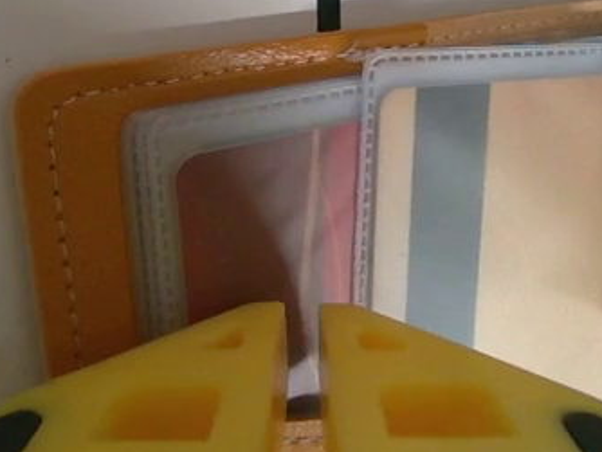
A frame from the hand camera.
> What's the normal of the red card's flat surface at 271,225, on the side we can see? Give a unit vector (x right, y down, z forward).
(0.40, 0.34, -0.85)
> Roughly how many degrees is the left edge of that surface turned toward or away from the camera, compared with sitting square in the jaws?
23 degrees toward
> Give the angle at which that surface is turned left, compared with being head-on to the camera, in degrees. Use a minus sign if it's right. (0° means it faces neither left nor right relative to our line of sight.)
-22
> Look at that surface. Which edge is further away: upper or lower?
lower
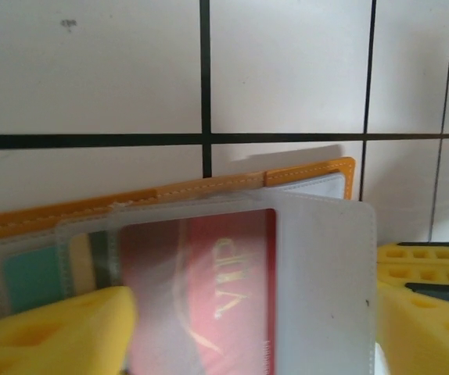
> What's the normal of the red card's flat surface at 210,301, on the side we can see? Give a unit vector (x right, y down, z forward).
(0.51, 0.13, -0.85)
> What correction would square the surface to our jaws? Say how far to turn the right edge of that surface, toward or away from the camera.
turn it 36 degrees toward the camera
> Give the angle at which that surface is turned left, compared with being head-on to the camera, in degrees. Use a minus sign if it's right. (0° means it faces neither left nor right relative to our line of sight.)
-32
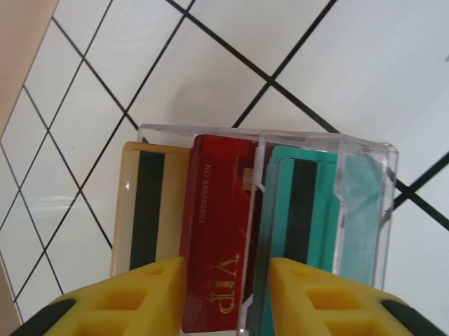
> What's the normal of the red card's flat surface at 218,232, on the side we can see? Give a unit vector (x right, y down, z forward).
(0.03, -0.01, -1.00)
